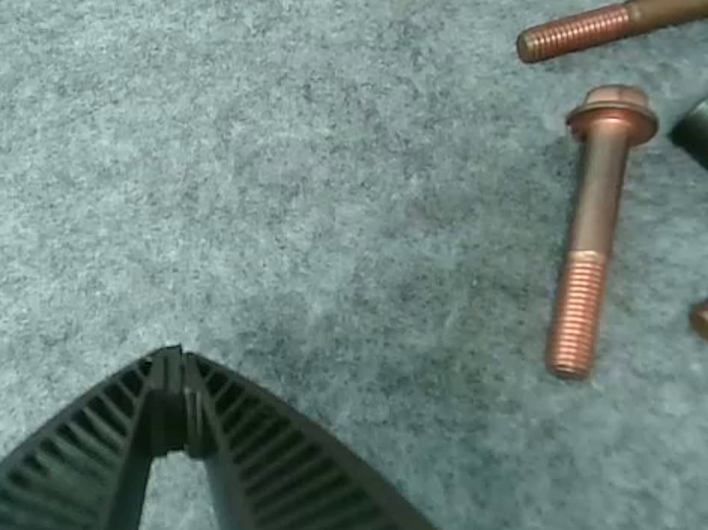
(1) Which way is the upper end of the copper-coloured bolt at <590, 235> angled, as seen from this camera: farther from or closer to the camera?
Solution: farther
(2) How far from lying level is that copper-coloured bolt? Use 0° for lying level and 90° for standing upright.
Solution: 5 degrees
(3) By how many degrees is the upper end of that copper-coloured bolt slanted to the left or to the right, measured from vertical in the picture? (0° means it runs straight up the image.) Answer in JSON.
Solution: {"direction": "right", "degrees": 10}
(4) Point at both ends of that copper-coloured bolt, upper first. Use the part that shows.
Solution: <617, 86> and <564, 377>
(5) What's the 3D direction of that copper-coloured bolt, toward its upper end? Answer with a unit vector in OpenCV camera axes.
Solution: (0.25, -0.92, 0.30)
